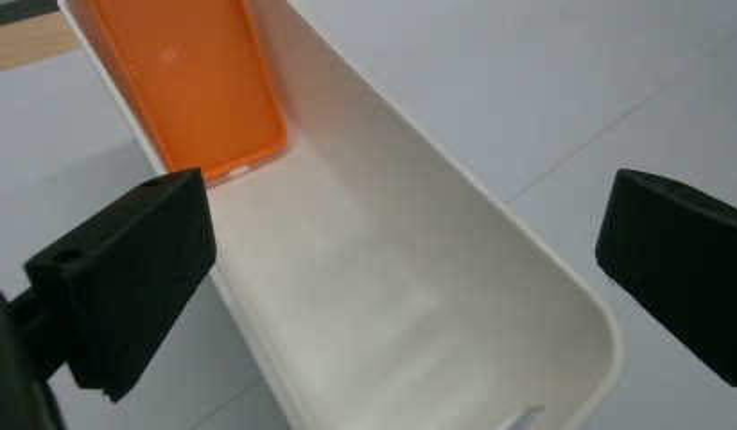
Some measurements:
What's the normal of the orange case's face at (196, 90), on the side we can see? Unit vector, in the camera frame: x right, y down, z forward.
[0.47, 0.34, -0.81]
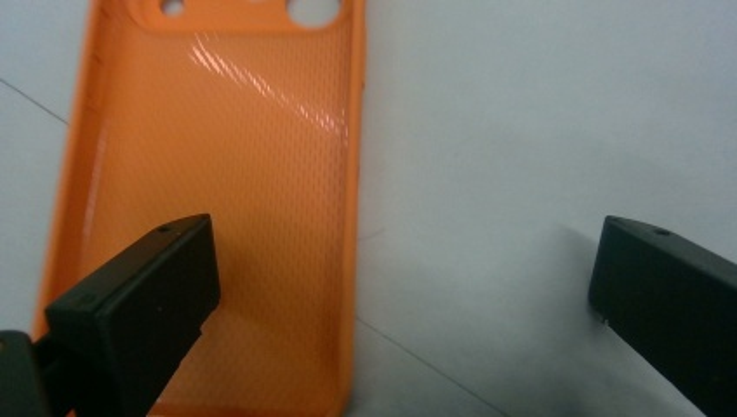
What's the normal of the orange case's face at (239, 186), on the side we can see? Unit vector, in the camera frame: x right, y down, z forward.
[-0.03, -0.20, -0.98]
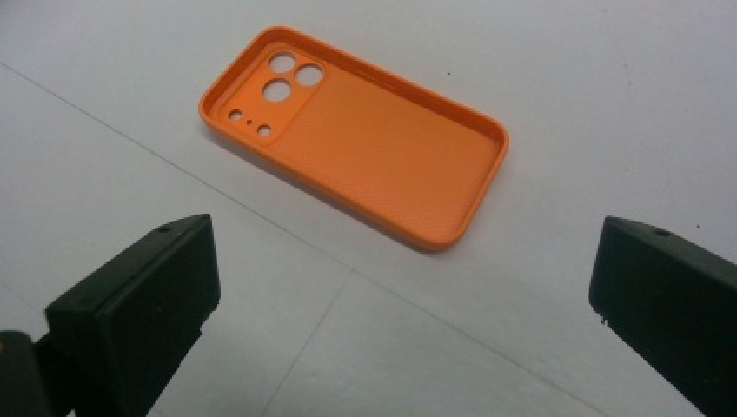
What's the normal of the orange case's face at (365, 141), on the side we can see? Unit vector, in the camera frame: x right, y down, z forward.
[-0.05, -0.38, -0.93]
